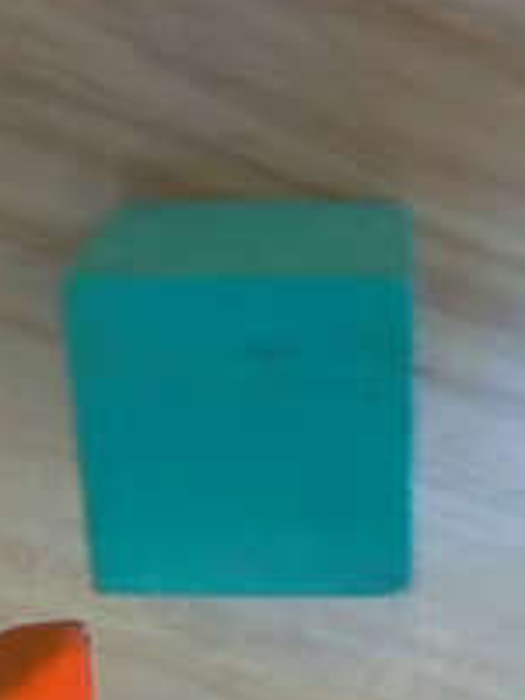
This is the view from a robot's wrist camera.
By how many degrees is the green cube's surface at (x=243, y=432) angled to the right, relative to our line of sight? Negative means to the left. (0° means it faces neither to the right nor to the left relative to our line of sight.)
-5
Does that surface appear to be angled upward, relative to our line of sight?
no
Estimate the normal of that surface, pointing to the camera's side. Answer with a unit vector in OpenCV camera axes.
x=-0.07, y=0.29, z=-0.95
